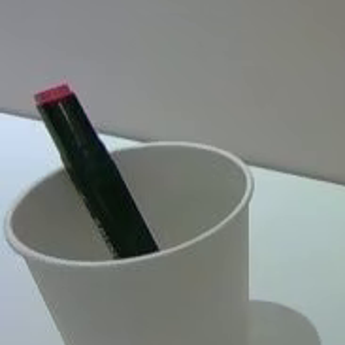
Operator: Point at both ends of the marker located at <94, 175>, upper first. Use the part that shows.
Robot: <48, 88> and <138, 259>
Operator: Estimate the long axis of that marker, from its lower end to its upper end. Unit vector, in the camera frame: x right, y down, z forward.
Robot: (-0.40, -0.89, -0.24)
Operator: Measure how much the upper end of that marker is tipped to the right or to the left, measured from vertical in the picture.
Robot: to the left by 28 degrees
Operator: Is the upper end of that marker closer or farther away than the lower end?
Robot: closer
